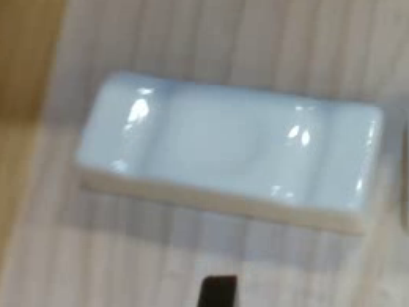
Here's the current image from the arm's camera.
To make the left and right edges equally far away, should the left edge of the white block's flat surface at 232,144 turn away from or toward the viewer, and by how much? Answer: turn it toward the viewer by 13 degrees
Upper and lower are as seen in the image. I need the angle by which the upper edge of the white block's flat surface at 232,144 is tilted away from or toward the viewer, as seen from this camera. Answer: away by 20 degrees
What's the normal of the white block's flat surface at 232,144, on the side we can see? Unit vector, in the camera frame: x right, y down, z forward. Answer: (-0.23, -0.33, -0.91)
